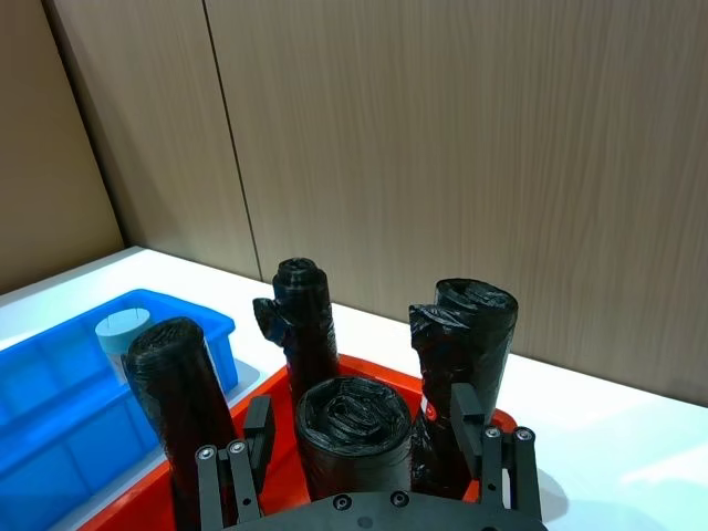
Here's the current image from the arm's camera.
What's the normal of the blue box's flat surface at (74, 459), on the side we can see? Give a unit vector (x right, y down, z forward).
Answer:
x=0.83, y=0.21, z=-0.51
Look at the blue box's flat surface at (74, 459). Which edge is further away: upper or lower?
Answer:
The lower edge.
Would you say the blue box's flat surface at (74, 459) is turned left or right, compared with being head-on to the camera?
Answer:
Right.
